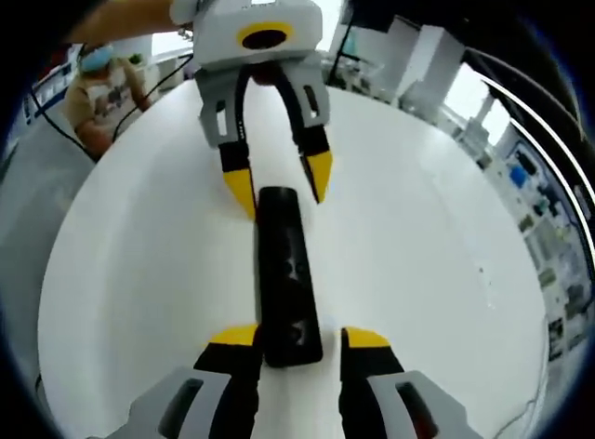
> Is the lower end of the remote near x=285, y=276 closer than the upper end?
yep
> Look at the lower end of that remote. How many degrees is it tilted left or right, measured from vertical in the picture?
6° right
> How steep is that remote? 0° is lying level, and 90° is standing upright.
0°
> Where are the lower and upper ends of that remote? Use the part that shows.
x=296, y=366 and x=277, y=186
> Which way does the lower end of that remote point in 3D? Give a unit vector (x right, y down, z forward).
(0.12, 0.80, -0.59)
